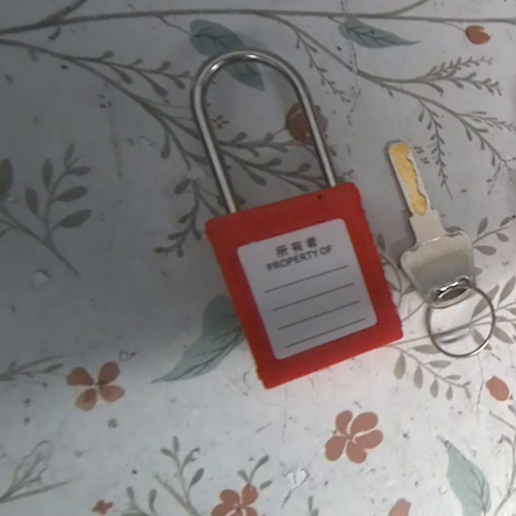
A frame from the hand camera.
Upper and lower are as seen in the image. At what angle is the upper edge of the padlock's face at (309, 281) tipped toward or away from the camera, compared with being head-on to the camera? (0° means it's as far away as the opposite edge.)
toward the camera by 3°

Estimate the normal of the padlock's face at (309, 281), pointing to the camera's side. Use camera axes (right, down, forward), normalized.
(-0.16, 0.02, -0.99)

